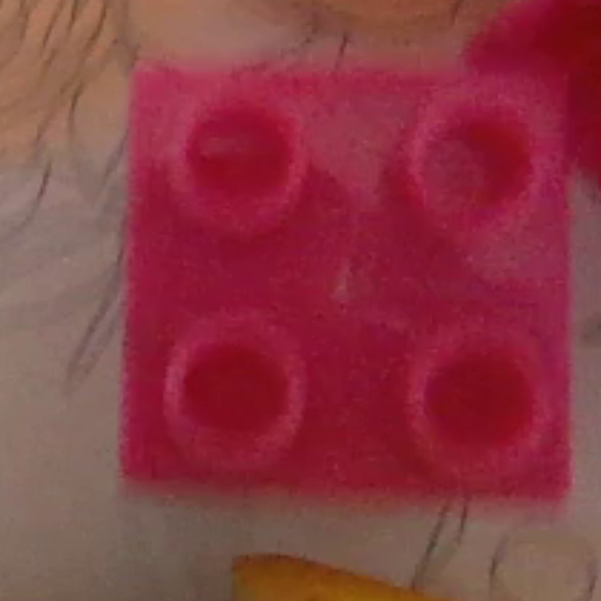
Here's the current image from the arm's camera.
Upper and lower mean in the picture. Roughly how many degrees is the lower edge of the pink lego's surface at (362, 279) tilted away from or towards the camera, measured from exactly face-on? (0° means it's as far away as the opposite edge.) 0 degrees
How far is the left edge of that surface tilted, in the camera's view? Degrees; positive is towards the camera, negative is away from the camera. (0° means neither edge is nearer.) 7
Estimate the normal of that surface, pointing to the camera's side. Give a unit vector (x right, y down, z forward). [0.07, 0.02, -1.00]
